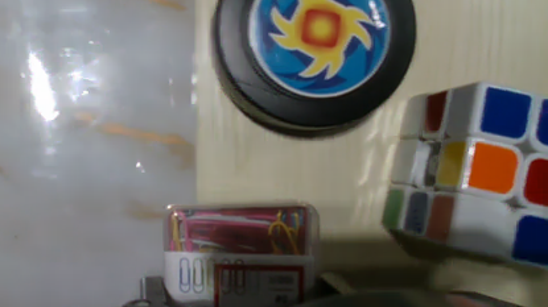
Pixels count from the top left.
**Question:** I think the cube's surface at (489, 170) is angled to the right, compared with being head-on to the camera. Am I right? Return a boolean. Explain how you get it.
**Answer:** Normal (right, down, forward): [0.21, 0.03, -0.98]
Result: True

